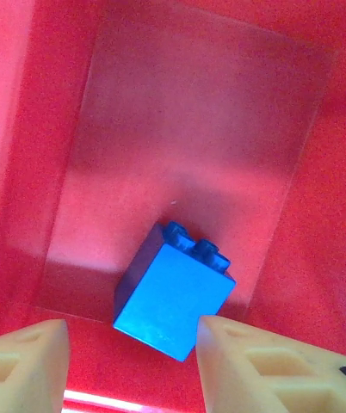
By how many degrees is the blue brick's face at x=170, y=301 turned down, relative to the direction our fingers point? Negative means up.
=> -14
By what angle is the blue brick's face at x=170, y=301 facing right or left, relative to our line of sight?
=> Right by 9 deg.
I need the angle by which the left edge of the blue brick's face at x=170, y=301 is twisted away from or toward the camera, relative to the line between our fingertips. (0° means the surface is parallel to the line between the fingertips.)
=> Toward the camera by 2 deg.
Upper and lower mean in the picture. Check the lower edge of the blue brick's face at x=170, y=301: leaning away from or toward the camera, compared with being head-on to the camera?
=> Away from the camera.
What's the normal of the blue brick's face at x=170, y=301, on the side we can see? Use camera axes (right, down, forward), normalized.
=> [0.15, 0.20, -0.97]
